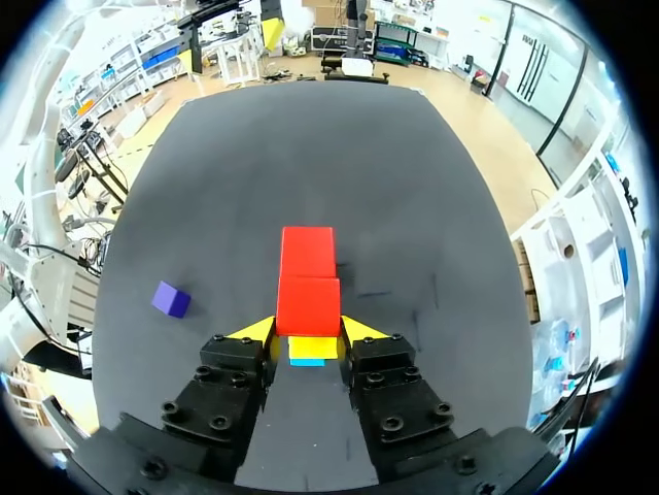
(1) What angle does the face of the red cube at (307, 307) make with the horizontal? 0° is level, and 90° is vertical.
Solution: 8 deg
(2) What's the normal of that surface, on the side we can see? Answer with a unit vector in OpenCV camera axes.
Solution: (0.08, -0.28, -0.96)
